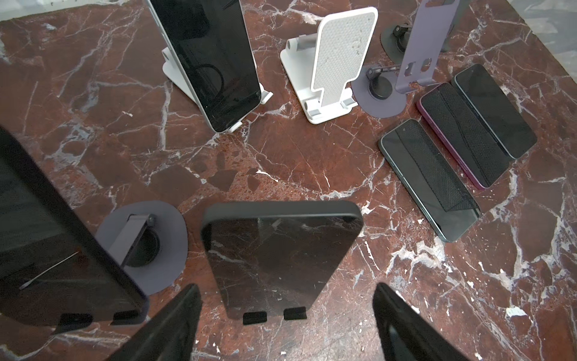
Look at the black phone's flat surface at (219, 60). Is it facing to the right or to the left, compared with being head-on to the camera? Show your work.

Normal (right, down, forward): x=0.74, y=0.47, z=-0.49
Result: right

